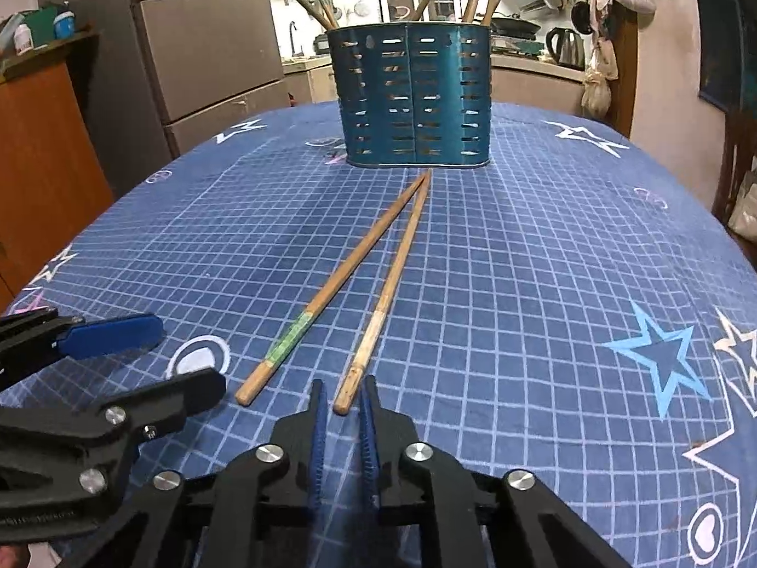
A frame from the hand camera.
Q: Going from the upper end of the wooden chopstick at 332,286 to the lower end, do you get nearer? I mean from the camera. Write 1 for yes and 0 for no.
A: 1
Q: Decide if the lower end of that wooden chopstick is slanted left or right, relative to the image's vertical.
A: left
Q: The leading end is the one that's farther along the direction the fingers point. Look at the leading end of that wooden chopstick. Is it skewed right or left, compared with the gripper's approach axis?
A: right
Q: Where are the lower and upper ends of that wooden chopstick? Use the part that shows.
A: 238,402 and 426,171
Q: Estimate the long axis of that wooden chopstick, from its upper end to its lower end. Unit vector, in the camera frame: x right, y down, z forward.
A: (-0.41, 0.61, -0.68)
